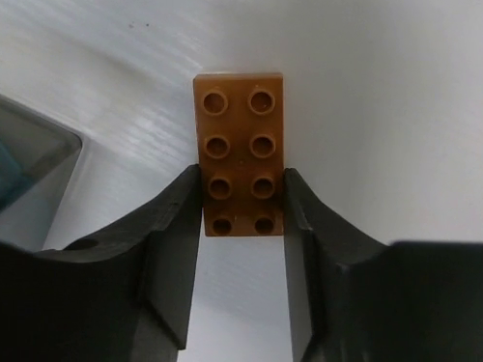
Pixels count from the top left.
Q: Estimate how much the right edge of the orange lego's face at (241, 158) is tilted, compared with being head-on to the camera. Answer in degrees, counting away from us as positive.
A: -2
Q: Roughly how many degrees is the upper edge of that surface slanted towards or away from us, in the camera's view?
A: 21 degrees towards us
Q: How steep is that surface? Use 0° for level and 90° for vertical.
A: 2 degrees
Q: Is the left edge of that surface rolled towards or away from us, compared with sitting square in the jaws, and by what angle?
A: 0 degrees
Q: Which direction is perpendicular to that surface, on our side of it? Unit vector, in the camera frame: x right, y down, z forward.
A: x=-0.04, y=0.41, z=-0.91
